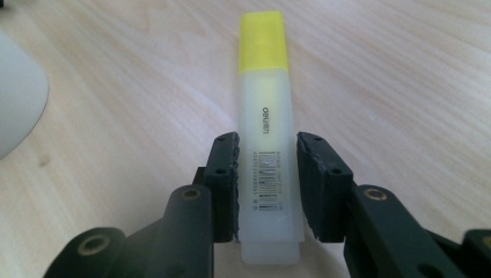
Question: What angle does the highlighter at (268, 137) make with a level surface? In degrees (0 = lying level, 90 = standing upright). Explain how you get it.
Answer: Ends: upper (264, 11); lower (271, 263)
Axis, lower to upper (right, down, forward): (0.01, -0.92, 0.39)
Up: (-0.06, -0.43, -0.90)
Result: 3°

